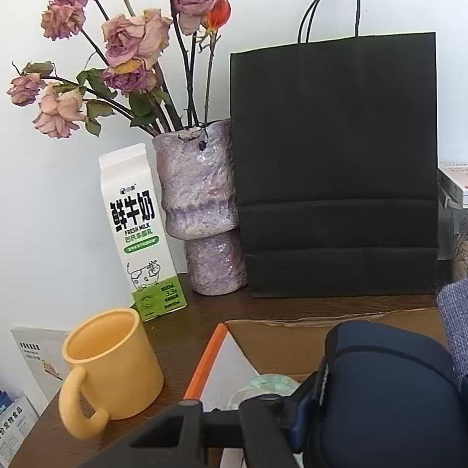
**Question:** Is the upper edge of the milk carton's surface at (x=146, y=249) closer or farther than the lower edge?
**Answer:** closer

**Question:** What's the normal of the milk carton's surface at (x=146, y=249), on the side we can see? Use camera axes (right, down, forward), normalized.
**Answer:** x=0.25, y=0.22, z=-0.94

